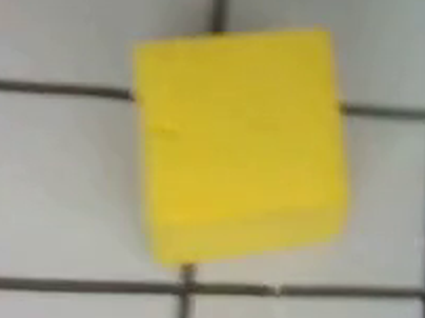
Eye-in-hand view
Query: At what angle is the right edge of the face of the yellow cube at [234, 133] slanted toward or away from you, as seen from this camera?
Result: 3 degrees toward
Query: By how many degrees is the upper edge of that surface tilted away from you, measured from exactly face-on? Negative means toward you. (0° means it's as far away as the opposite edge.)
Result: 18
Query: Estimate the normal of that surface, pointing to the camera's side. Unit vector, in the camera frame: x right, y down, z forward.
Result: [-0.06, -0.29, -0.95]
